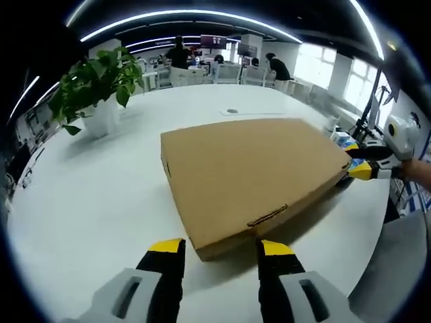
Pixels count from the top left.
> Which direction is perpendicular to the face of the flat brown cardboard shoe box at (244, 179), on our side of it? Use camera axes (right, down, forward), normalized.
[0.03, -0.75, -0.67]
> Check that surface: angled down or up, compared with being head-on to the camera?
up
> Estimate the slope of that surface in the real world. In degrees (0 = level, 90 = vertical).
1°
